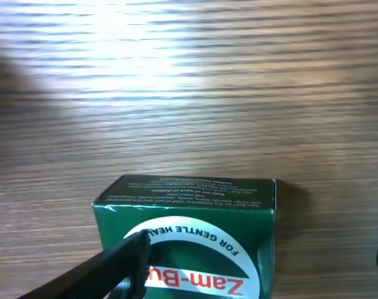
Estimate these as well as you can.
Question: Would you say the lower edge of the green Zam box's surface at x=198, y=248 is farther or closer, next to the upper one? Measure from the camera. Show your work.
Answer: Normal (right, down, forward): [-0.30, 0.29, -0.91]
Result: farther

